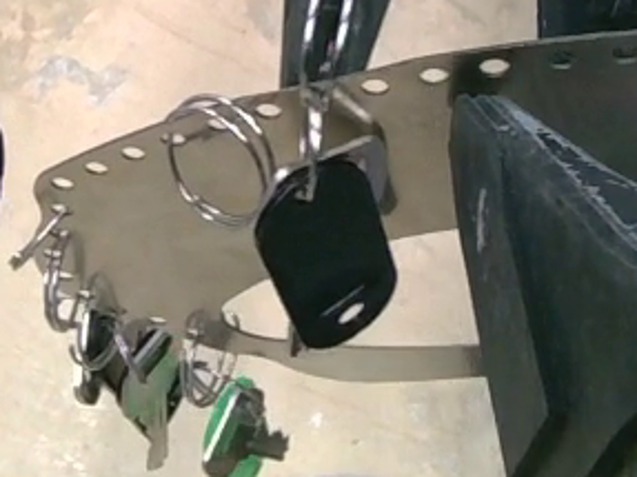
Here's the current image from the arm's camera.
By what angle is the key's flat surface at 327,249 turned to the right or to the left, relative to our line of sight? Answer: to the right by 4 degrees
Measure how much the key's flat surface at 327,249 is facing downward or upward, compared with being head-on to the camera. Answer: downward by 26 degrees
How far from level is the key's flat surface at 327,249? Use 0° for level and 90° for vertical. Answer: 55 degrees
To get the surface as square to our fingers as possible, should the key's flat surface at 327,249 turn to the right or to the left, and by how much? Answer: turn it to the left by 1 degree
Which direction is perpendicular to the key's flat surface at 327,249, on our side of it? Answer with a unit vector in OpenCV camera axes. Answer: (0.06, 0.44, -0.90)
